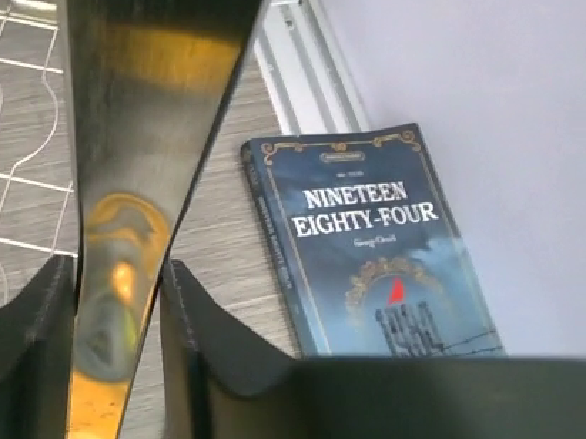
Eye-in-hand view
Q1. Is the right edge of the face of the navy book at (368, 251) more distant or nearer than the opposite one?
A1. more distant

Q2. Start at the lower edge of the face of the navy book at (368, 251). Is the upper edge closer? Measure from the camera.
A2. no

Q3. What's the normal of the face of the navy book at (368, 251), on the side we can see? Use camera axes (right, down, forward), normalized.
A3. x=0.48, y=-0.35, z=-0.81

